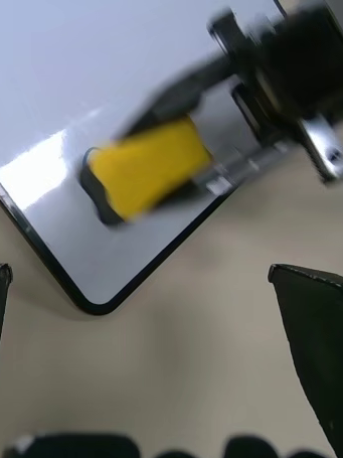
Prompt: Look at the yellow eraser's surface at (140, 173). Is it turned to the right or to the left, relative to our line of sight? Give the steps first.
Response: Normal (right, down, forward): x=0.27, y=0.07, z=-0.96
Result: Right.

